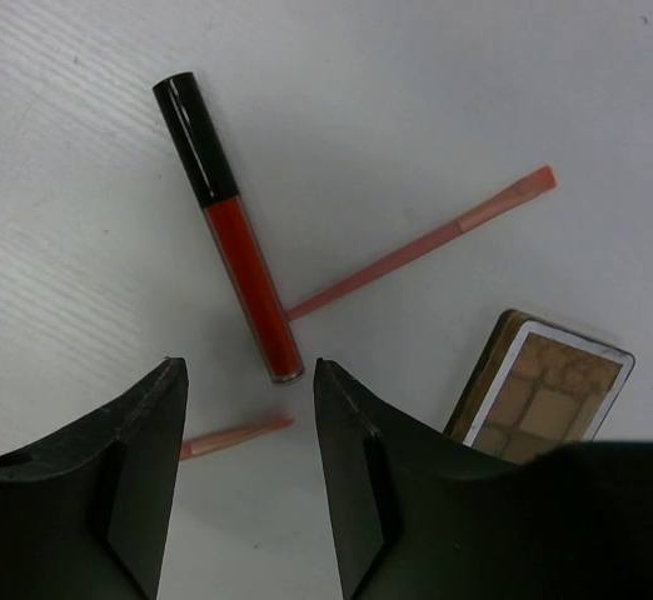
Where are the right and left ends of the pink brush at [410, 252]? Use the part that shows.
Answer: [555, 174] and [287, 318]
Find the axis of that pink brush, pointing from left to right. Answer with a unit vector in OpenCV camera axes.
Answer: (0.88, -0.47, 0.09)
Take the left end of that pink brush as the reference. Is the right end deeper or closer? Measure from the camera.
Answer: Deeper.
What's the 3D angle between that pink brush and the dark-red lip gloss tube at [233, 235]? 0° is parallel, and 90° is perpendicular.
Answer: 83°.
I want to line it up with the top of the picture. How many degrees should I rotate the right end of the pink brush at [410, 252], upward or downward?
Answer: Turn it 28° down.
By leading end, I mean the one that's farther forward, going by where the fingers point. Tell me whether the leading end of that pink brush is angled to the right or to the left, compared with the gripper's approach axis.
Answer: Right.
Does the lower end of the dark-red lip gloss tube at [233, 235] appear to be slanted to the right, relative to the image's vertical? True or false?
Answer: True.
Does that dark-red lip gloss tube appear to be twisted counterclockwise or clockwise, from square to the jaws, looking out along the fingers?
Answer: CCW.
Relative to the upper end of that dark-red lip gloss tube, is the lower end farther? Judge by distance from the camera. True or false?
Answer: True.
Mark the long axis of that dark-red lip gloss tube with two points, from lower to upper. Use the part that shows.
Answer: [291, 382] and [171, 77]
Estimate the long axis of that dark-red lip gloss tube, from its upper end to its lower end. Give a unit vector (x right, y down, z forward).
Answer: (0.30, 0.88, 0.37)
